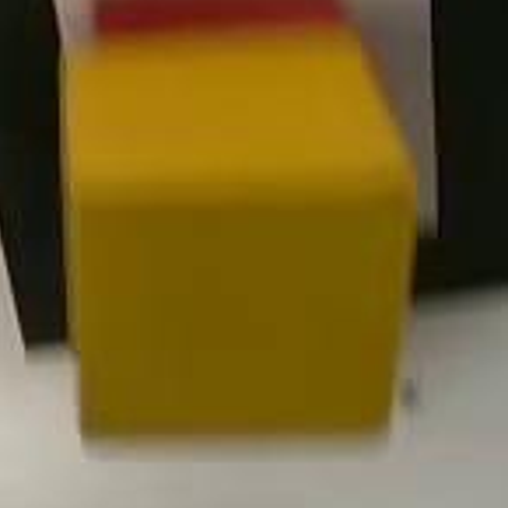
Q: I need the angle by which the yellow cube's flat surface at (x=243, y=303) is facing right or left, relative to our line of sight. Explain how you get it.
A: Normal (right, down, forward): (0.10, 0.55, -0.83)
Result: 7 degrees right.
